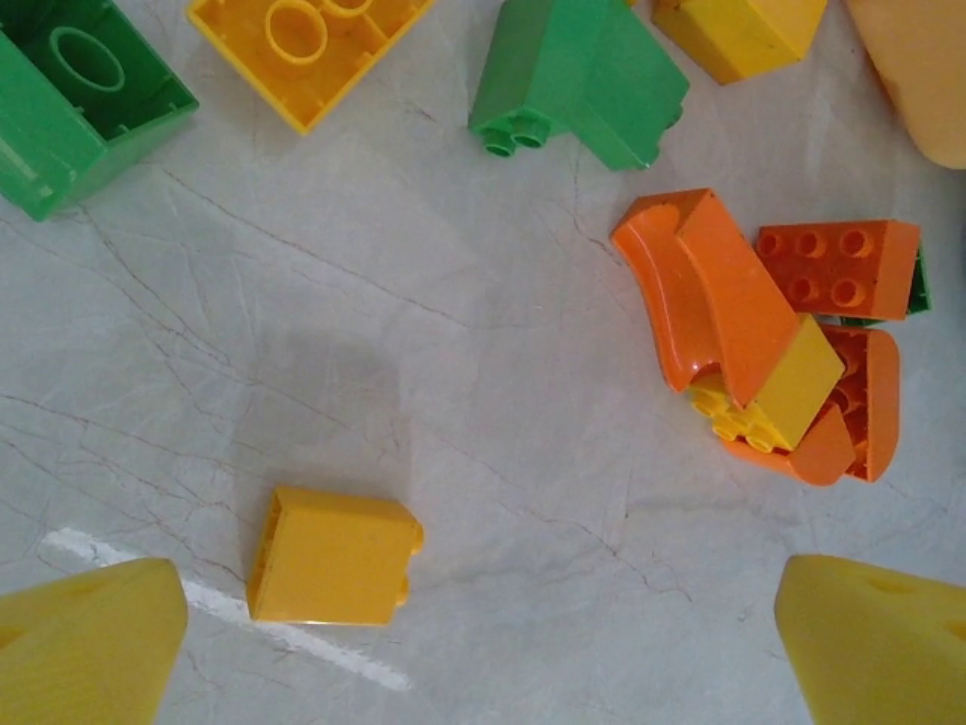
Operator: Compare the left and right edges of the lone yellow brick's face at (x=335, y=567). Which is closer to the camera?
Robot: the left edge
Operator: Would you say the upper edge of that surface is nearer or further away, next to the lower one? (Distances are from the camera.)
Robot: nearer
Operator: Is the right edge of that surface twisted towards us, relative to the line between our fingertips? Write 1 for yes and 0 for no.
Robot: 0
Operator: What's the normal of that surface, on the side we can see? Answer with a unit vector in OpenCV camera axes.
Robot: x=0.44, y=0.15, z=-0.88
